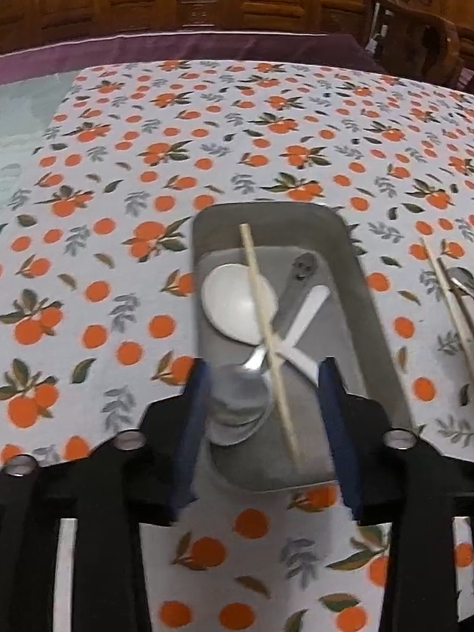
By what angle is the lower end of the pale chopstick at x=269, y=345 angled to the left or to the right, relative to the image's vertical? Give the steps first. Ends: lower x=296, y=467; upper x=242, y=223
Result: 13° to the right
